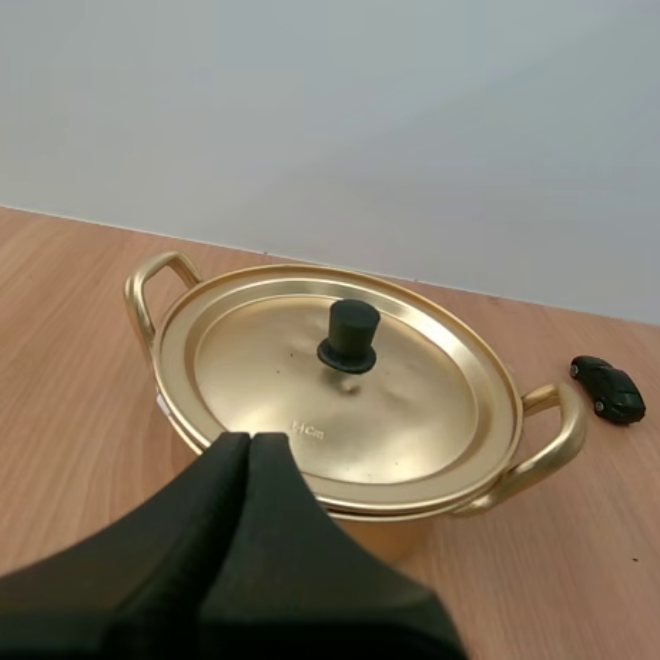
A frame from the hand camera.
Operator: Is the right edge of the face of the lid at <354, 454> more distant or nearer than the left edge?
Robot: more distant
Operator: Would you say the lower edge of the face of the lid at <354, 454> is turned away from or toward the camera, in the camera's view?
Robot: toward the camera
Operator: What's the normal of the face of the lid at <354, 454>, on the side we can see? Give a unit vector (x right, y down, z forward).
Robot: (0.20, -0.81, -0.55)
